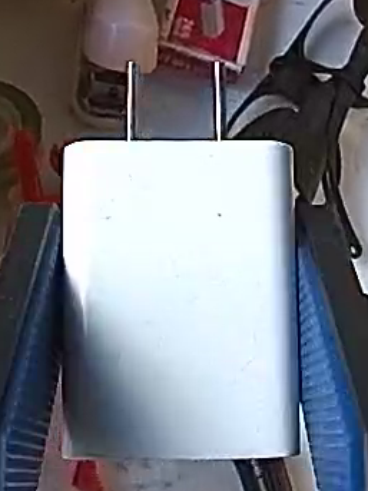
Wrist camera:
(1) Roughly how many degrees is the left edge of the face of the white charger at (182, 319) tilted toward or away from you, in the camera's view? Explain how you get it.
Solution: Normal (right, down, forward): (0.03, -0.02, -1.00)
Result: Toward me by 2°.
